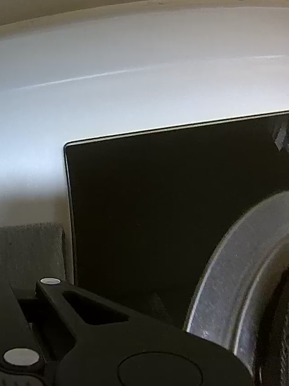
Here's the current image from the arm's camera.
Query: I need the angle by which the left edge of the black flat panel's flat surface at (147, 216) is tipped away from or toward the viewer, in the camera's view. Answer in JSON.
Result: {"direction": "toward", "degrees": 7}
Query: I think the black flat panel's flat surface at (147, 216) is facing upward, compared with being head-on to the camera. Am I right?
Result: yes
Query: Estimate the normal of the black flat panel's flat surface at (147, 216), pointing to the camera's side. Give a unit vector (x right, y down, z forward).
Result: [0.09, -0.56, -0.83]
